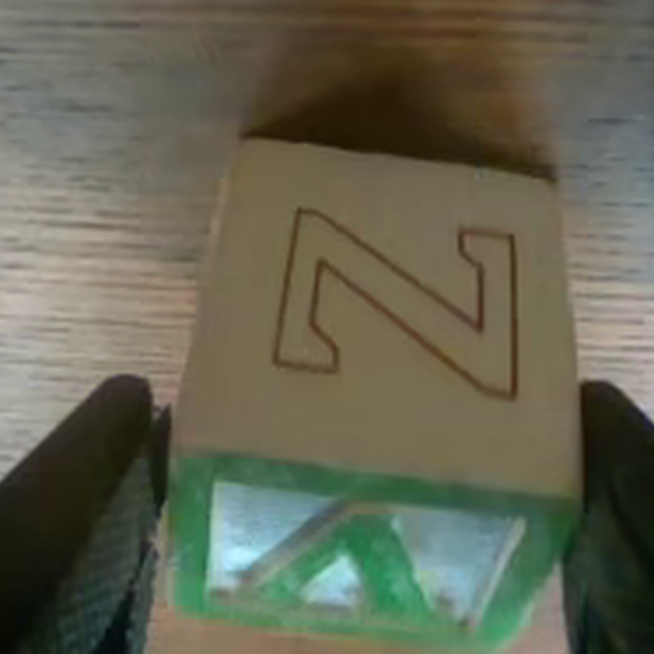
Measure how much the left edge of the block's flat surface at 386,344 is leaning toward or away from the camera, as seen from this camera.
Toward the camera by 6 degrees
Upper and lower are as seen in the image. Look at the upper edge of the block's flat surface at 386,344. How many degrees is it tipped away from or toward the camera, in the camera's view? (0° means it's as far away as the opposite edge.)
Away from the camera by 33 degrees
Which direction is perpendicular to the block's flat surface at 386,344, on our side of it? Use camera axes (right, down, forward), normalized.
x=0.05, y=-0.55, z=-0.83
